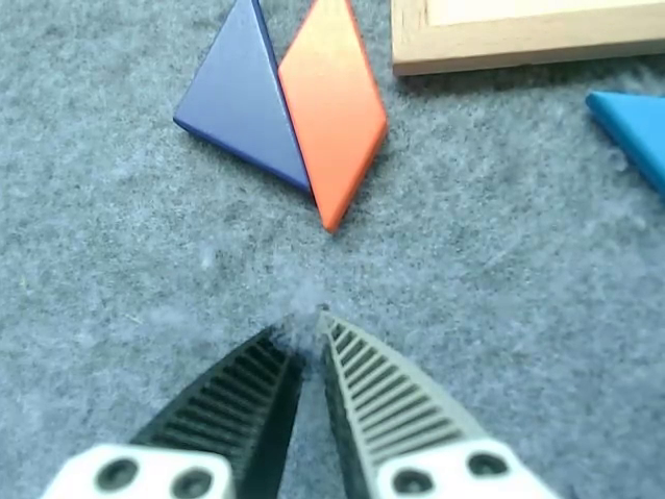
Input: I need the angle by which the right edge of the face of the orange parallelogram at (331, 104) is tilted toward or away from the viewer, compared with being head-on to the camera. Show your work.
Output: Normal (right, down, forward): (-0.14, -0.06, -0.99)
Result: 9 deg toward the viewer.
